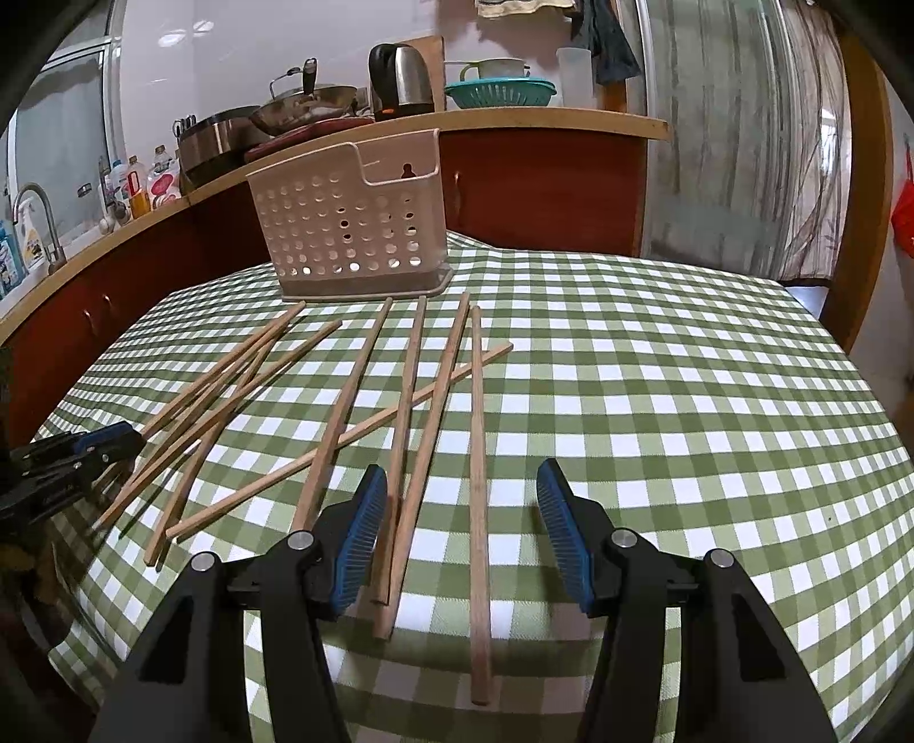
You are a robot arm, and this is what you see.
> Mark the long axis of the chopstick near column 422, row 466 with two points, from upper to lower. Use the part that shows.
column 465, row 292 and column 382, row 638
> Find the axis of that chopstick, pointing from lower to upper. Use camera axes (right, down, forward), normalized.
[0.13, -0.63, 0.77]
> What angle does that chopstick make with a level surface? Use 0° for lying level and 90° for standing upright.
1 degree
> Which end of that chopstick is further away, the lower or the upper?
the upper end
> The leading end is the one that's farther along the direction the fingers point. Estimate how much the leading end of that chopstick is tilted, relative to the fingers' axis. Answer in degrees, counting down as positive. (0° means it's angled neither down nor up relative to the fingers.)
-27
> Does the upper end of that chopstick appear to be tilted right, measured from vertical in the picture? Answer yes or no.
yes
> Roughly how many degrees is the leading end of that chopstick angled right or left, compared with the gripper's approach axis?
right by 8 degrees
